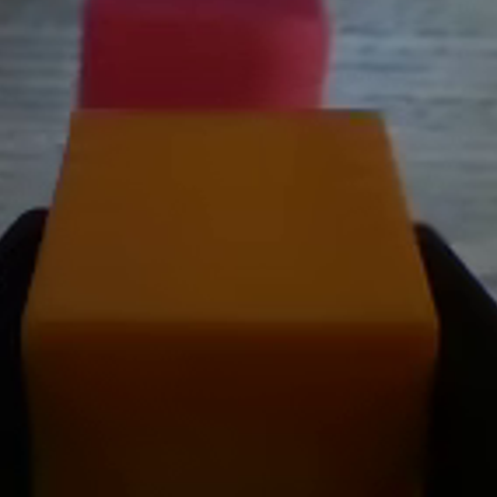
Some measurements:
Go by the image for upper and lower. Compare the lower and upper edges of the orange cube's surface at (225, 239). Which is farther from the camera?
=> upper
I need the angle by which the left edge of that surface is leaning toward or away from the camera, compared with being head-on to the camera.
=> toward by 2°
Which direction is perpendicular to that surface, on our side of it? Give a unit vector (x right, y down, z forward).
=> (0.03, -0.77, -0.64)
